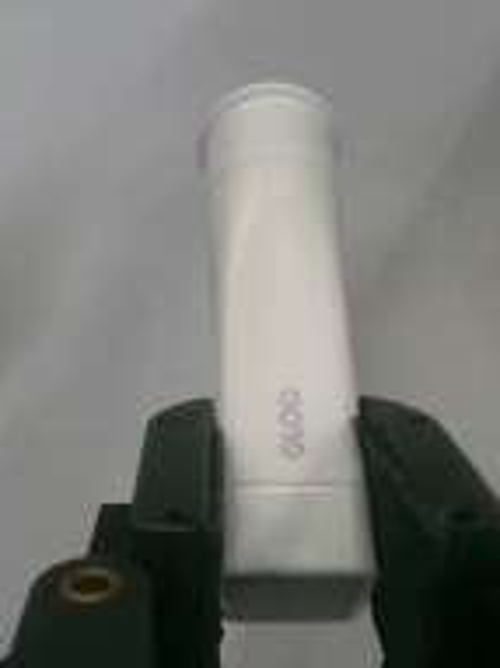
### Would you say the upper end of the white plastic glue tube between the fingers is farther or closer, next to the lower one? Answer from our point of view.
Farther.

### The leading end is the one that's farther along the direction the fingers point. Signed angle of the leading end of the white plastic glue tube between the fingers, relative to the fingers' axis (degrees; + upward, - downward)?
44

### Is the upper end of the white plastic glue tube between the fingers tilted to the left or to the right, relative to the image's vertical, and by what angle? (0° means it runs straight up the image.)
Left by 3°.

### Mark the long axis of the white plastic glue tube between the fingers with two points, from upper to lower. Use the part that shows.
x=271, y=84 and x=302, y=618

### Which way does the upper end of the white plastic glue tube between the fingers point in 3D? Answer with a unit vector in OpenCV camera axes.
x=-0.03, y=-0.83, z=0.56

